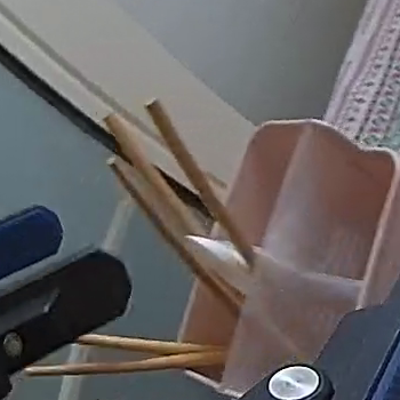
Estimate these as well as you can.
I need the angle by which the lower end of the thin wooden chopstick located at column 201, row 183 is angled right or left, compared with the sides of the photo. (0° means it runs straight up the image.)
33° right
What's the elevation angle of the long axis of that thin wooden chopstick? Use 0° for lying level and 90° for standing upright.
66°
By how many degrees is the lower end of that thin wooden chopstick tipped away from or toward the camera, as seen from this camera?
21° away from the camera
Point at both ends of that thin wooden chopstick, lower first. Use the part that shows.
column 256, row 263 and column 151, row 101
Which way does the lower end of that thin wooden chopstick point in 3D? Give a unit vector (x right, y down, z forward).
(0.54, 0.76, 0.37)
